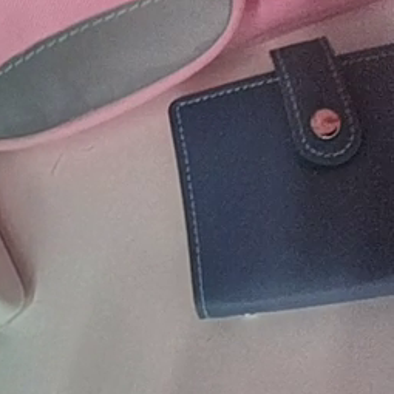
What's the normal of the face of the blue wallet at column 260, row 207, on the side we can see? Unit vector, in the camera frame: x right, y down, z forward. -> [-0.31, -0.28, -0.91]
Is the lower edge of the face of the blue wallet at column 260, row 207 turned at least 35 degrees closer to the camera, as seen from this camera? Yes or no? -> No.
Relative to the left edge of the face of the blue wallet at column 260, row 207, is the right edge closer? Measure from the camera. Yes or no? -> Yes.
